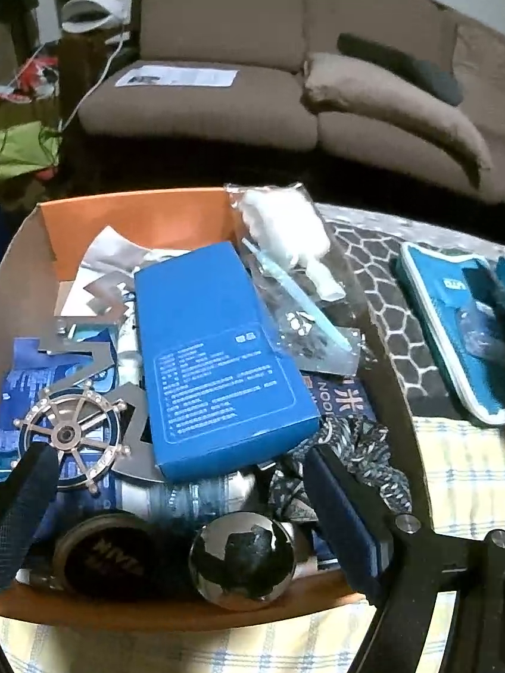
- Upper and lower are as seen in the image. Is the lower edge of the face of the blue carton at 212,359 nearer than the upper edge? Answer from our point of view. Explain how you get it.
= Normal (right, down, forward): [-0.16, -0.68, -0.71]
Result: yes
